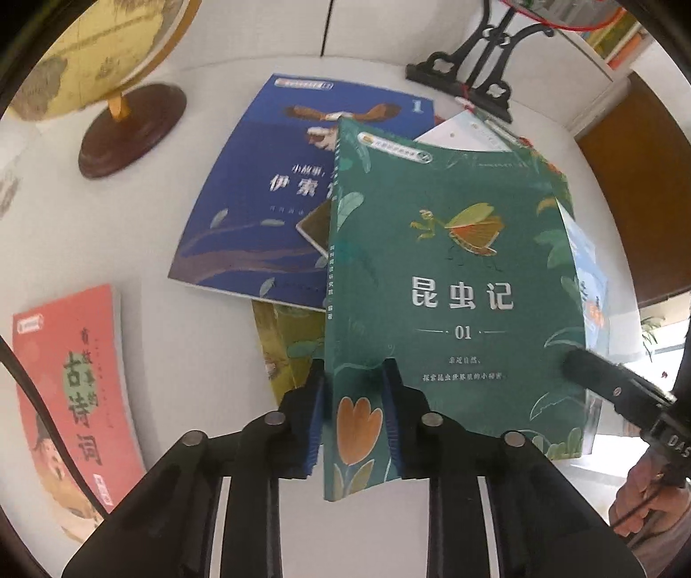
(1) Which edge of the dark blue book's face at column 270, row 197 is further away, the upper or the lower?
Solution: upper
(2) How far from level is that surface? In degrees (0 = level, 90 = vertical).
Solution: 2 deg
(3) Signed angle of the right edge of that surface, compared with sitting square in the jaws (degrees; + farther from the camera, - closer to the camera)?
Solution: 8
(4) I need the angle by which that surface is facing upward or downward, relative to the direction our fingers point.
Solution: up by 30 deg
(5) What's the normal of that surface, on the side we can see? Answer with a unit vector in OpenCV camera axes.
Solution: (0.12, -0.28, -0.95)
